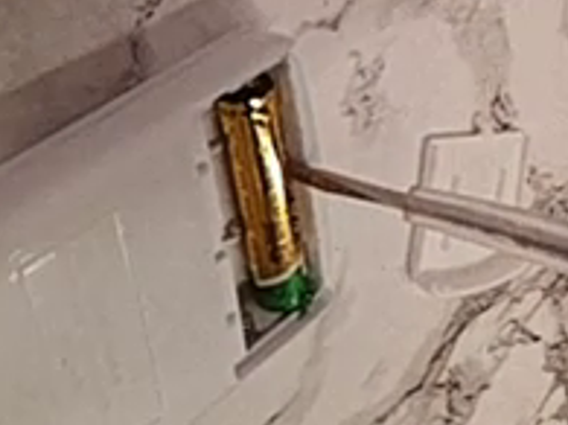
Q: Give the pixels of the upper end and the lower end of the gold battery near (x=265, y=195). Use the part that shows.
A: (x=240, y=79) and (x=286, y=312)
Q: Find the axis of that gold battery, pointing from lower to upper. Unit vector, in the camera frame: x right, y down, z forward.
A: [-0.16, -0.86, -0.49]
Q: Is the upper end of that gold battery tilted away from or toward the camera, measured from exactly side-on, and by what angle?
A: toward by 29 degrees
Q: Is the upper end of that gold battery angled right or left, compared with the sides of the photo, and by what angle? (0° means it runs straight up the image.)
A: left by 11 degrees
